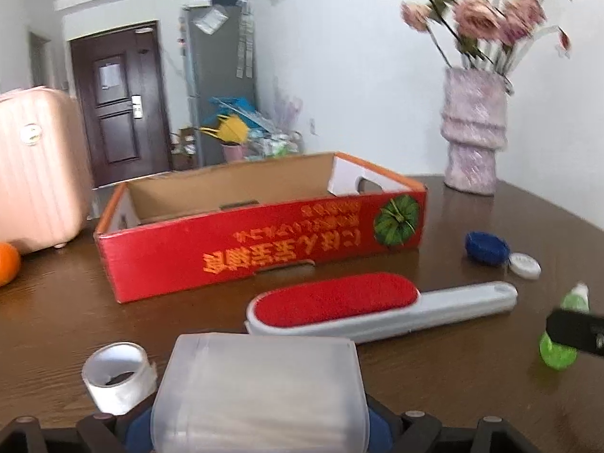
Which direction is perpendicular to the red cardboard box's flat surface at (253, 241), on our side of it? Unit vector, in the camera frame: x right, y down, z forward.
x=0.35, y=0.39, z=-0.85
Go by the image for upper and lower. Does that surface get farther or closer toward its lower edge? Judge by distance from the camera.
farther
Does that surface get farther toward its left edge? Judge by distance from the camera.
no
